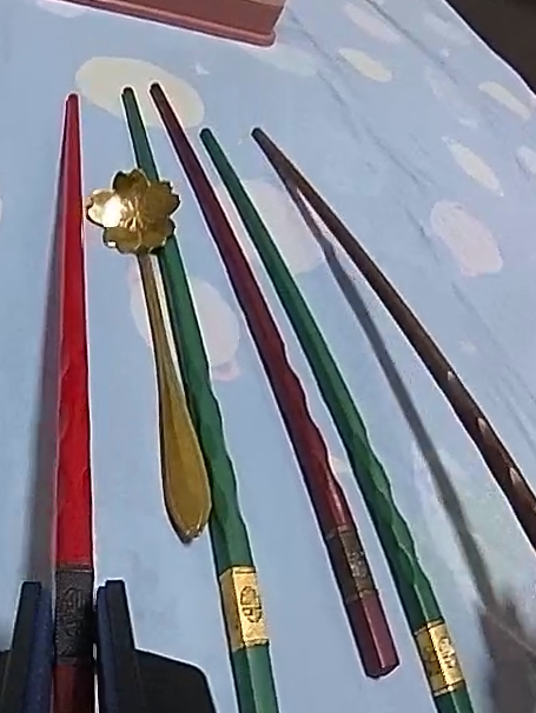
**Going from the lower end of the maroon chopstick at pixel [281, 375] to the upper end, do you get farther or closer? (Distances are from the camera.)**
farther

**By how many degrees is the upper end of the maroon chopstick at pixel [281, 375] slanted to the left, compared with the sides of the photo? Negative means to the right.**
21

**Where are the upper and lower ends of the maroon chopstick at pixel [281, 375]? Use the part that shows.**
[153, 83] and [383, 675]

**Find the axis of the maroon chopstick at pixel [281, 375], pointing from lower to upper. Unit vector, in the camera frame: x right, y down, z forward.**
x=-0.31, y=-0.80, z=0.51

